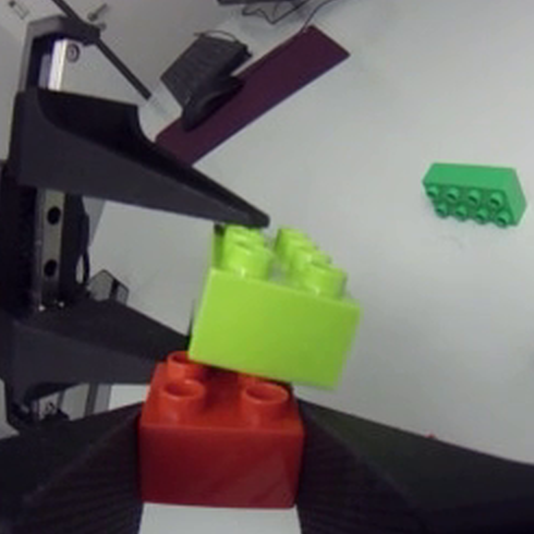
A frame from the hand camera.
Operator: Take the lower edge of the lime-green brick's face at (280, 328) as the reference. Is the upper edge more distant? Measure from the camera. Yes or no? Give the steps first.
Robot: Normal (right, down, forward): (0.06, 0.22, -0.97)
Result: No
